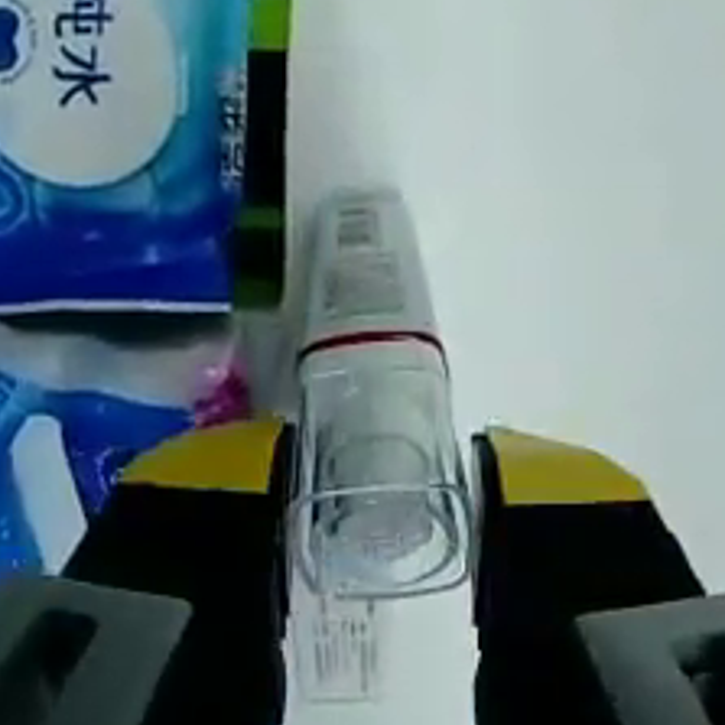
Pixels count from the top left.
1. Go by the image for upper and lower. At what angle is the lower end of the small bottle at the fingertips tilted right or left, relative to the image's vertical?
3 deg right.
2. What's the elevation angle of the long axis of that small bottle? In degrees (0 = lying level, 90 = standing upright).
75 deg.
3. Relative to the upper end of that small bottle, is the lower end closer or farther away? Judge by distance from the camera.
Closer.
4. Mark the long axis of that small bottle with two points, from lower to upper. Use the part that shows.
(386, 596) and (361, 191)
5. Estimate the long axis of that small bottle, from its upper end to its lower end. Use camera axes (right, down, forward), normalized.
x=0.02, y=0.64, z=-0.77
